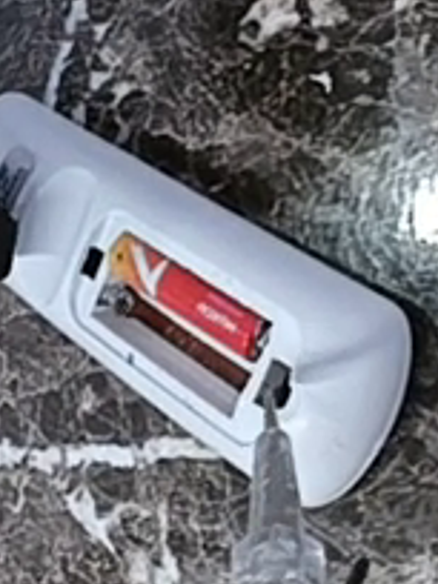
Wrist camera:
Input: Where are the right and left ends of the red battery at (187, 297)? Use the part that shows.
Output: (265, 345) and (110, 248)
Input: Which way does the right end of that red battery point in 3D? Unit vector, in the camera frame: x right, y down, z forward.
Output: (0.70, 0.42, -0.58)
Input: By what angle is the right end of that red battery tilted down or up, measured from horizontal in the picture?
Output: 32 degrees down
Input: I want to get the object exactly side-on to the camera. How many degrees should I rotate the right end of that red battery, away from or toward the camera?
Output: turn it 37 degrees away from the camera
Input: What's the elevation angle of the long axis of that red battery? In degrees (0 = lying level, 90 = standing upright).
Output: 0 degrees
